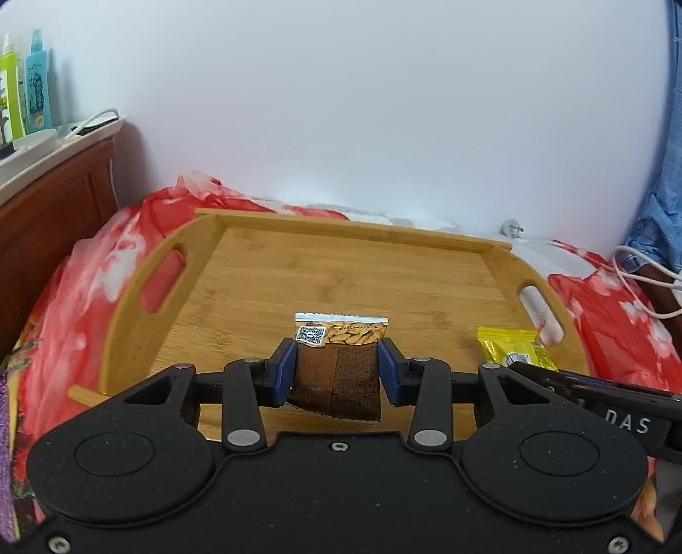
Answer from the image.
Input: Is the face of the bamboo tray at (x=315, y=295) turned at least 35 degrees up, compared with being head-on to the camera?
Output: Yep
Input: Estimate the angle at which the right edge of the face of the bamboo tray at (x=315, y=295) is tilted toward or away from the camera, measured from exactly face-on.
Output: 5 degrees away
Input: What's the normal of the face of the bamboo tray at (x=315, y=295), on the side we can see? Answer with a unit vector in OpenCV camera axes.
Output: [0.11, -0.78, -0.61]
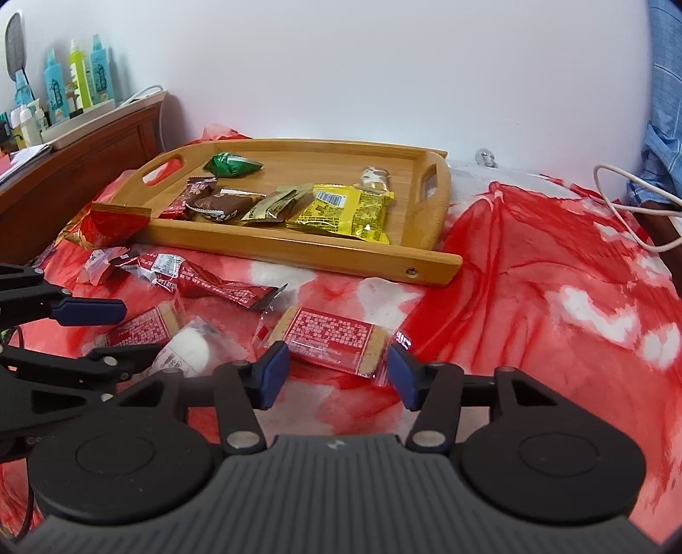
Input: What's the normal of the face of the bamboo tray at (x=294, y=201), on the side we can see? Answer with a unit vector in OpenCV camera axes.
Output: [0.02, -0.81, -0.58]
